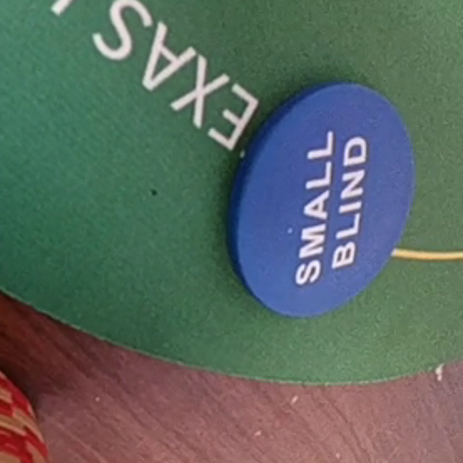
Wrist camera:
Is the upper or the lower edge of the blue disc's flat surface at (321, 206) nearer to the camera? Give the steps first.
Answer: Normal (right, down, forward): x=0.49, y=0.37, z=-0.79
Result: the upper edge
